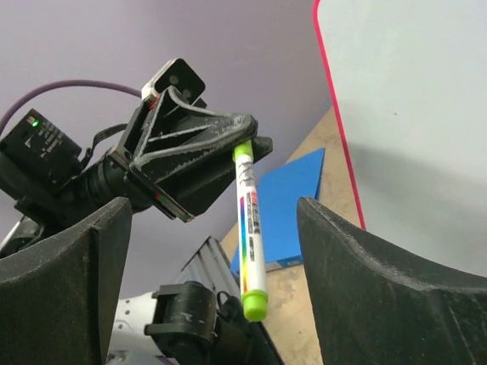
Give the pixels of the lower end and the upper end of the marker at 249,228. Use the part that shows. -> 256,321 and 242,141
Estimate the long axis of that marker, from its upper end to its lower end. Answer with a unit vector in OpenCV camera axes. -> x=0.04, y=0.61, z=-0.79
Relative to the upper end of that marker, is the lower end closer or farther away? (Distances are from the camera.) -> Closer
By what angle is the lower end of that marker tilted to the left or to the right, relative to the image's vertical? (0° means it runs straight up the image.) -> 4° right
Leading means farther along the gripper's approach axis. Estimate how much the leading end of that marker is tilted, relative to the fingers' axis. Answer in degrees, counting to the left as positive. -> -1
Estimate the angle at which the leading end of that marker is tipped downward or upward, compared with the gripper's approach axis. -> 16° down
